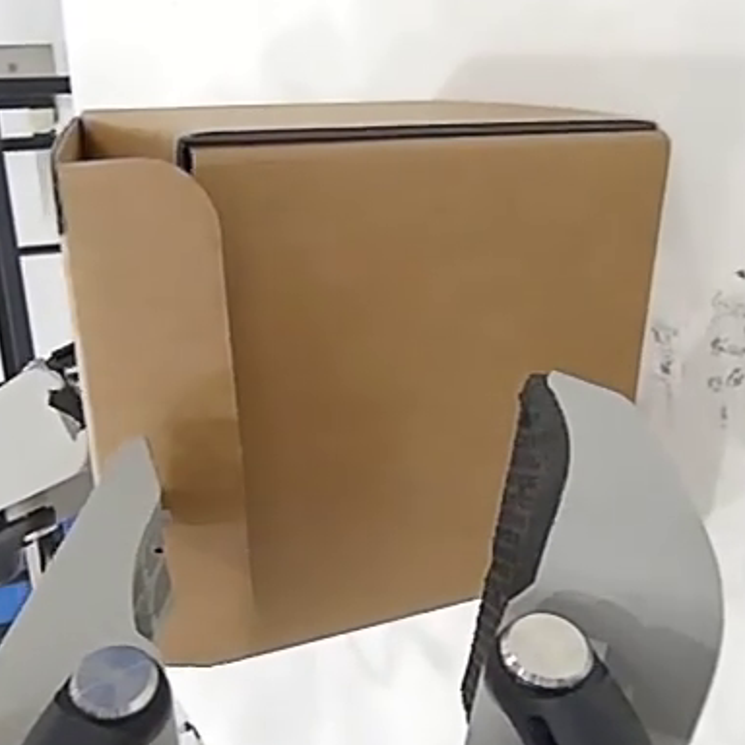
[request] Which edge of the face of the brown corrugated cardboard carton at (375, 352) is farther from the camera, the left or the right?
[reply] The right edge.
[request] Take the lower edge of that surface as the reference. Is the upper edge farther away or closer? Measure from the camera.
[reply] Closer.
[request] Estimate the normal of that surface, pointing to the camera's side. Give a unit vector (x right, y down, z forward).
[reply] x=0.40, y=0.35, z=-0.85
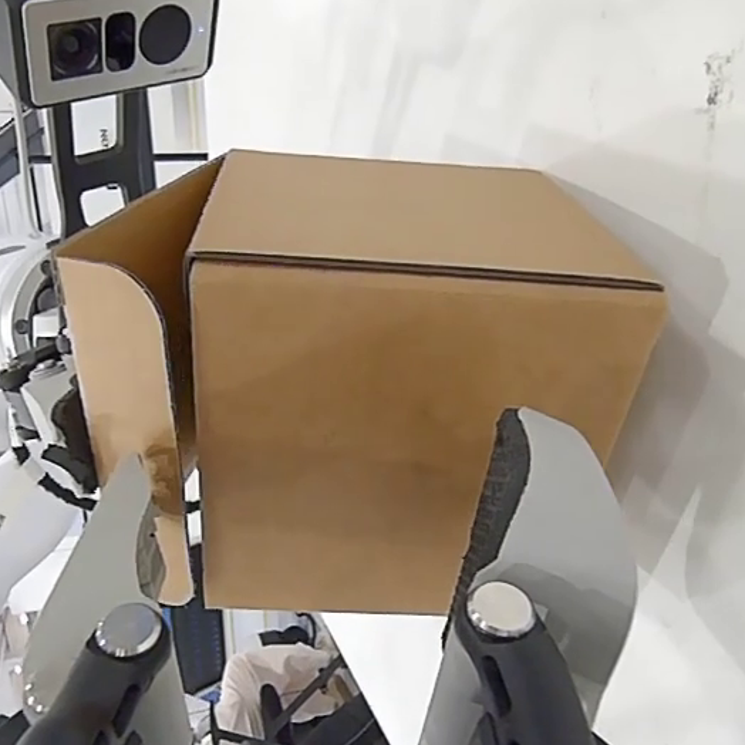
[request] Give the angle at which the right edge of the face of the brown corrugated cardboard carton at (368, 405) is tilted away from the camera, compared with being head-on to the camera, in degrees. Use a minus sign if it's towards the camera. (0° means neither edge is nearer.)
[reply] 3
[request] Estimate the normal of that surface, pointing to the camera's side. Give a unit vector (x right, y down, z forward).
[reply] x=0.05, y=0.44, z=-0.90
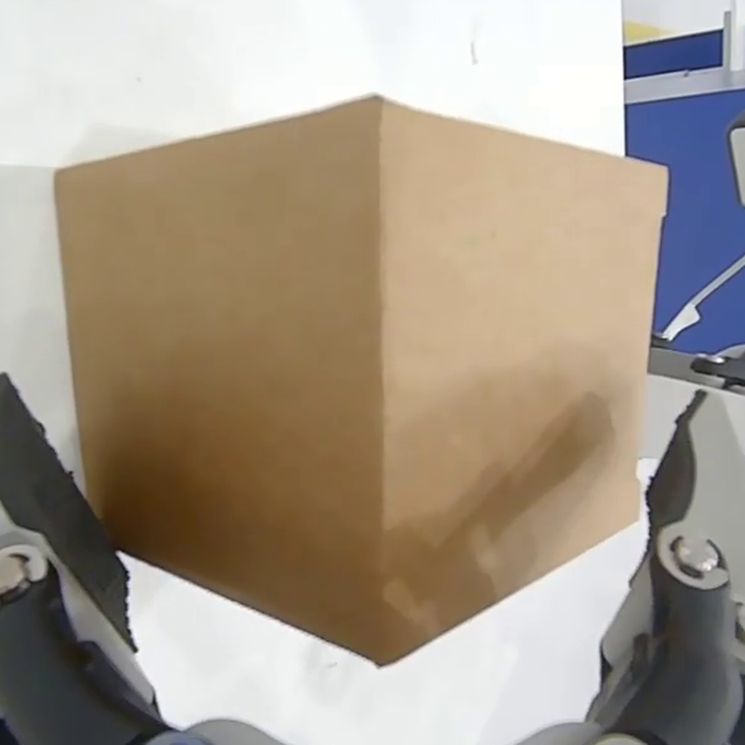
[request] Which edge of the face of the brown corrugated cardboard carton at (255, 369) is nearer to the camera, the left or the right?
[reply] The right edge.
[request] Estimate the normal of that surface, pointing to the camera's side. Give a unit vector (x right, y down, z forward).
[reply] x=-0.55, y=0.14, z=-0.82
